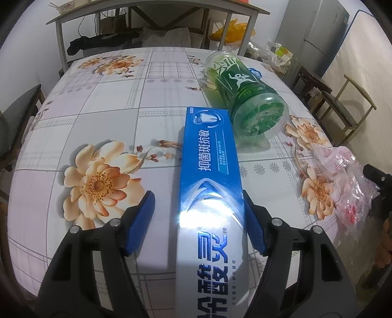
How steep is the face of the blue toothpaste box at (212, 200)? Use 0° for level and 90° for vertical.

3 deg

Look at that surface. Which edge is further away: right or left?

right

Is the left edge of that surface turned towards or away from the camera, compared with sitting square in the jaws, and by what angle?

5 deg towards

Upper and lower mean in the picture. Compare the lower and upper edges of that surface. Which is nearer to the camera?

lower

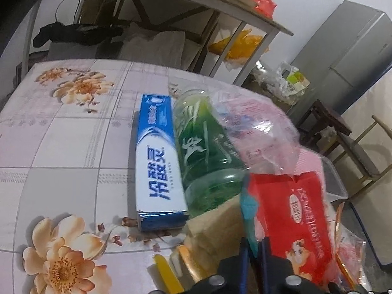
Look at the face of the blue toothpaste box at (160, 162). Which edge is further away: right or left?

right

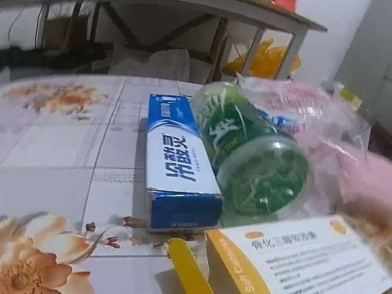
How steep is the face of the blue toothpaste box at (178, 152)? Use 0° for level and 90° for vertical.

0 deg

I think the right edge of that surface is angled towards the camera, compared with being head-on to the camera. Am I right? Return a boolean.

false

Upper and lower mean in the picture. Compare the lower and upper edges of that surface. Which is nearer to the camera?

lower

